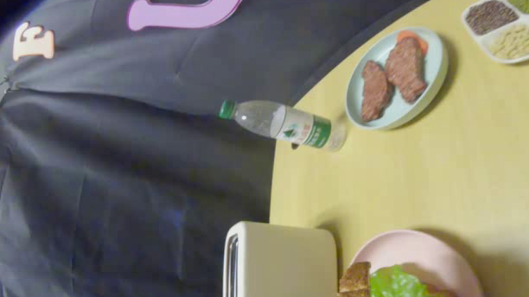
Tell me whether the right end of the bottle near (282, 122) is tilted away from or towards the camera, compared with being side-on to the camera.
away

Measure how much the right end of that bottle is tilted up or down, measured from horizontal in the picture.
down by 15°

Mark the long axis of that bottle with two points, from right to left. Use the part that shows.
(344, 141) and (221, 107)

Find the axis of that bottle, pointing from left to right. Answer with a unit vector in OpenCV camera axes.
(0.94, 0.26, 0.19)

